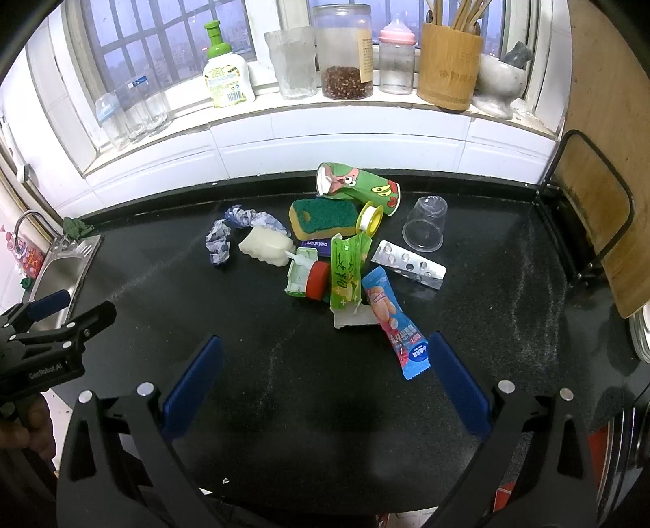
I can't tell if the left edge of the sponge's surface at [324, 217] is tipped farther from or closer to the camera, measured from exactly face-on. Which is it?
closer
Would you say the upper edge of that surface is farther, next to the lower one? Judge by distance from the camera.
yes
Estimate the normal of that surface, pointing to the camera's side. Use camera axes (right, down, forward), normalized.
[0.18, -0.43, -0.88]
